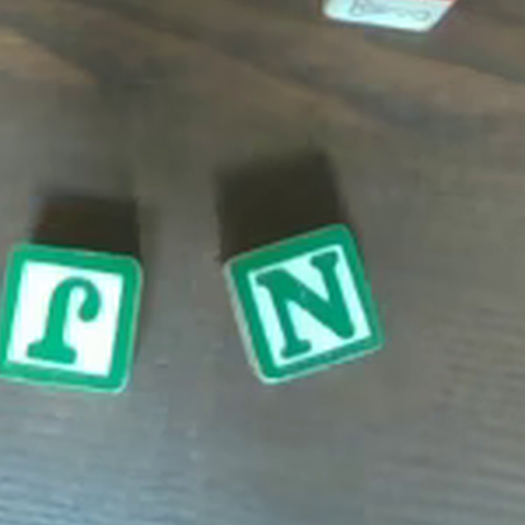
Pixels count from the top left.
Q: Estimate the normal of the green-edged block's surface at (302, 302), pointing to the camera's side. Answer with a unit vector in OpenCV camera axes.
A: [0.07, -0.05, -1.00]
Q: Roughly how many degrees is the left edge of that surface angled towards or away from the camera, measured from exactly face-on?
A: Towards by 6°
